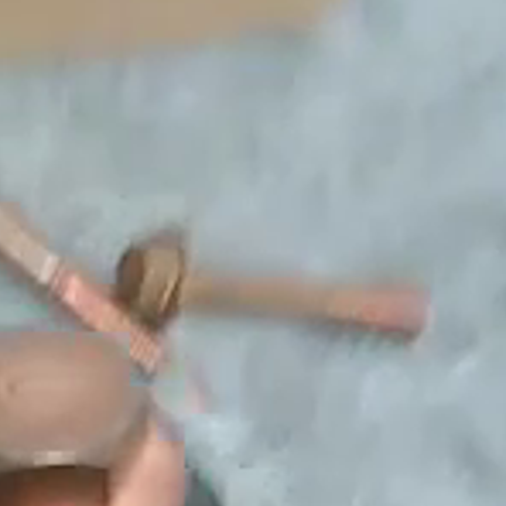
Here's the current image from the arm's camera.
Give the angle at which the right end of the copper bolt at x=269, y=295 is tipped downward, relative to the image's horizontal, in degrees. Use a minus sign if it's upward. 8
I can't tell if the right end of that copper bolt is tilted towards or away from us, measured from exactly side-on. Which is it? Away
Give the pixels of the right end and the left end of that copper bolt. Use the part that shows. x=426, y=317 and x=116, y=274
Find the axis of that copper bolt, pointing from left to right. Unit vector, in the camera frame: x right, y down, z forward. [0.84, 0.13, 0.53]
